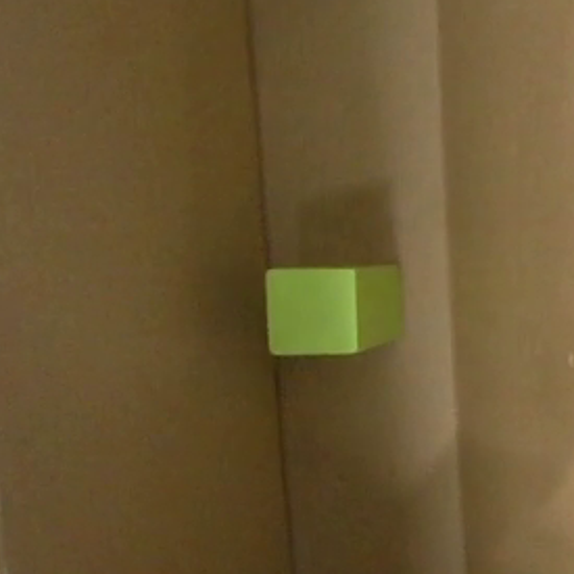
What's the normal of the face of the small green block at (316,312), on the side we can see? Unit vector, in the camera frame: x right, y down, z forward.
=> [-0.59, 0.05, -0.81]
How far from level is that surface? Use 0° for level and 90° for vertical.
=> 14 degrees
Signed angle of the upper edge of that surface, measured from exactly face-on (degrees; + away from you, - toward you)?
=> -5
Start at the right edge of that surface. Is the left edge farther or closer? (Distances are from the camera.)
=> Farther
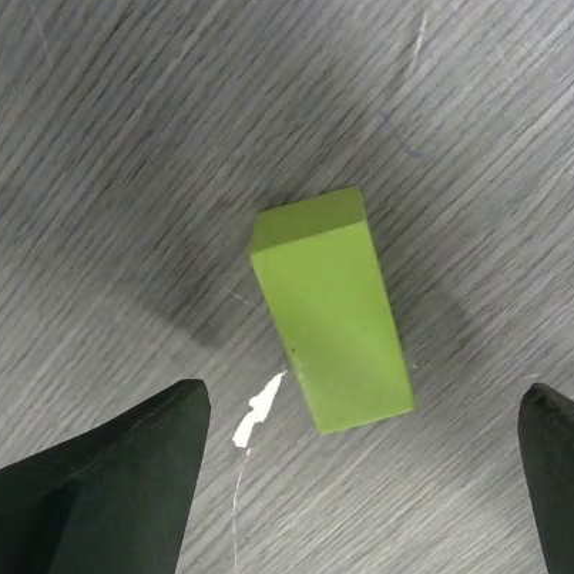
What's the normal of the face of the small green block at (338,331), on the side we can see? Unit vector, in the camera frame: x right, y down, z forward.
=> [-0.04, 0.43, -0.90]
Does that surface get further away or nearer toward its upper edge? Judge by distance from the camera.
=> Nearer
